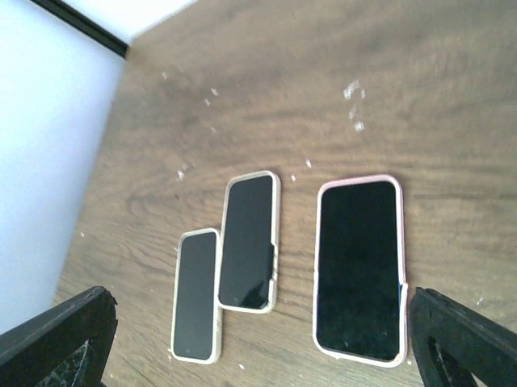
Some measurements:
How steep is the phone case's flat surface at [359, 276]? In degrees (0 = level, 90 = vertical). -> 1 degree.
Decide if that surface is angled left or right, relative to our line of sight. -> Left.
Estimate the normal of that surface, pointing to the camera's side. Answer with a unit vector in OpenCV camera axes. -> x=-0.64, y=-0.27, z=-0.72
